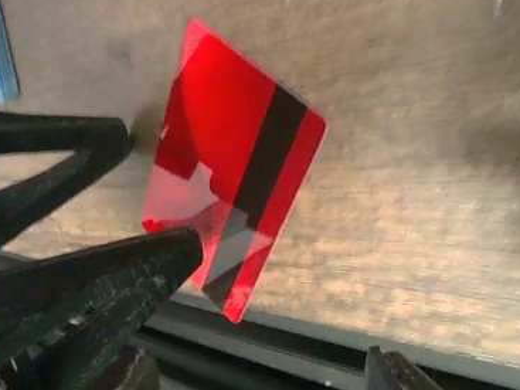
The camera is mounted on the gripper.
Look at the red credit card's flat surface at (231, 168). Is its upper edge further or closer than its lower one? Closer
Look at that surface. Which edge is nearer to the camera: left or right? The right edge
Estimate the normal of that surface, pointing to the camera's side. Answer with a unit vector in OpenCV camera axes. [-0.66, 0.32, -0.68]
